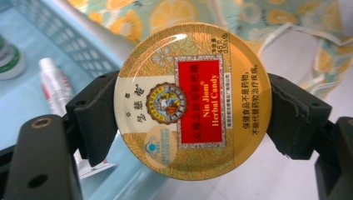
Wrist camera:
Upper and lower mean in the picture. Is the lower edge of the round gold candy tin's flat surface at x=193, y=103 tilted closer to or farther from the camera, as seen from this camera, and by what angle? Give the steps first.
Normal (right, down, forward): x=0.00, y=0.01, z=-1.00
Result: Farther by 2°.
